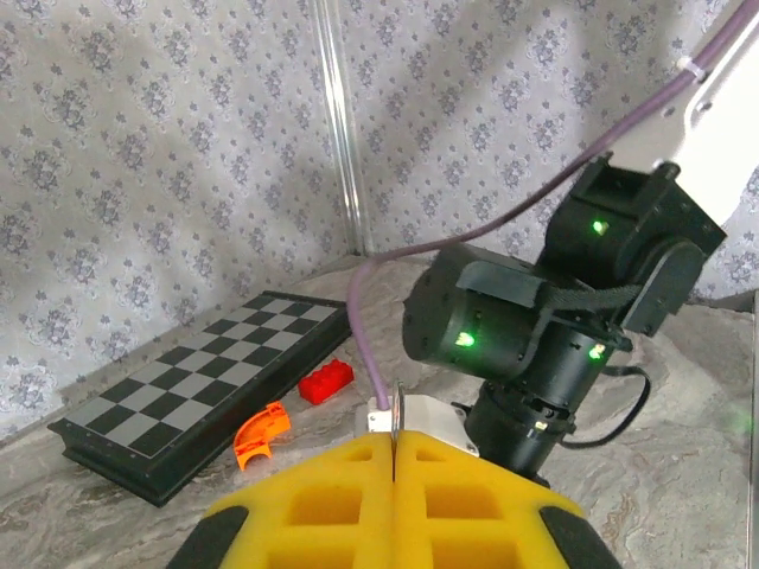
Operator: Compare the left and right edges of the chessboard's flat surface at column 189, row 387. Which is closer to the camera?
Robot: right
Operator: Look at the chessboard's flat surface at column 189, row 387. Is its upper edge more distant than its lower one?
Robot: yes
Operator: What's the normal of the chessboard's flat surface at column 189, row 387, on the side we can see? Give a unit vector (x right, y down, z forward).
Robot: (-0.13, -0.90, -0.41)
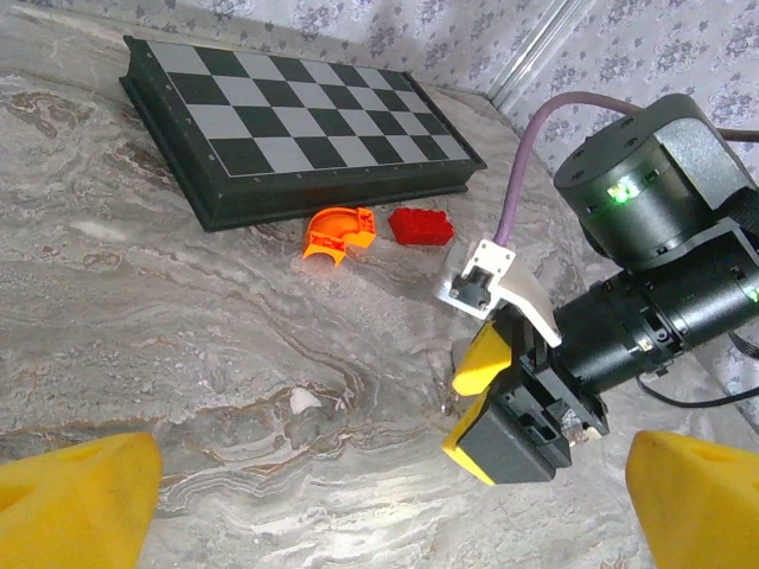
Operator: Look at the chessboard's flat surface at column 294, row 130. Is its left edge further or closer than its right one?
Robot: closer
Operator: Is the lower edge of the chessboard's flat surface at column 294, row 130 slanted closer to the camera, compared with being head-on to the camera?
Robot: yes
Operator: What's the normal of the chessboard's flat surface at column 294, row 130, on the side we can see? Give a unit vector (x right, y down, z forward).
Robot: (0.47, -0.57, -0.68)
